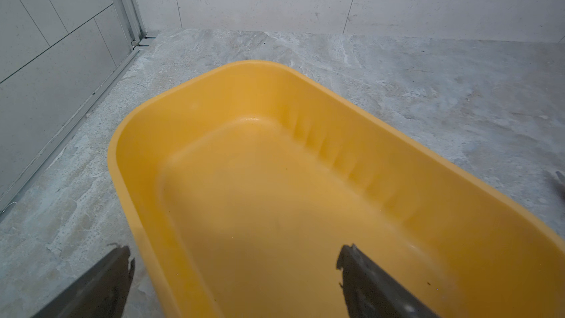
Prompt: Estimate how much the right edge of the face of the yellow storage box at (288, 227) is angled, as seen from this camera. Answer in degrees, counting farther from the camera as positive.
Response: 8

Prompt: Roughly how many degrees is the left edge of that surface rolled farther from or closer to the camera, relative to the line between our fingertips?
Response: 3 degrees farther

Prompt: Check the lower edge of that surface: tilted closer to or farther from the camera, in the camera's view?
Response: Closer

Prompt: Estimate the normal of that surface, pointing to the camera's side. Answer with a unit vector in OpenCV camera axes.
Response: (0.10, -0.58, -0.81)

